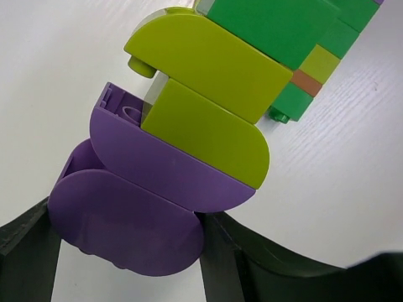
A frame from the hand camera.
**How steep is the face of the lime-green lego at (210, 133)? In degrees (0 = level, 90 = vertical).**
18°

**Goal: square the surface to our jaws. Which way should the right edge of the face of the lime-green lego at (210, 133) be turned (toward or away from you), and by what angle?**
Turn it away from me by 3°

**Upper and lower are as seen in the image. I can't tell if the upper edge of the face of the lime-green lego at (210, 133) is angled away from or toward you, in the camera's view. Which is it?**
Toward me

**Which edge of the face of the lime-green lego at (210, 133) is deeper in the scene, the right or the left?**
The right edge

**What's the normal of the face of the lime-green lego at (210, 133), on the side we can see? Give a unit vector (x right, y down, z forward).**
x=0.11, y=0.46, z=-0.88

